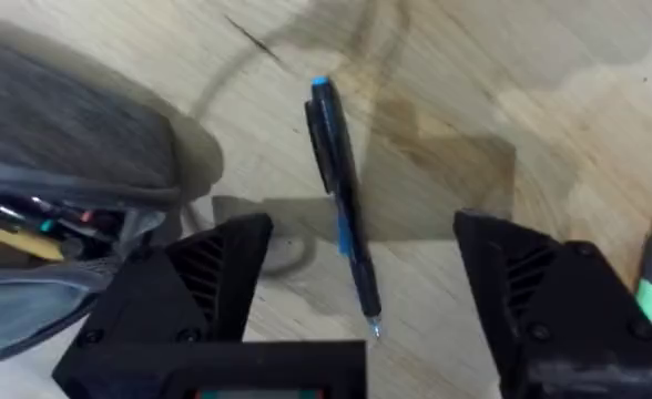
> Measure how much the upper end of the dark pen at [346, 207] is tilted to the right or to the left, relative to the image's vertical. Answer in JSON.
{"direction": "left", "degrees": 14}
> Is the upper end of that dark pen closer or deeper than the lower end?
closer
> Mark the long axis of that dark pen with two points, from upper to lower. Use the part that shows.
[314, 78] and [378, 337]
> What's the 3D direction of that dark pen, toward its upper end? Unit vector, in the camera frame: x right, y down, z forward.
(-0.24, -0.92, -0.31)
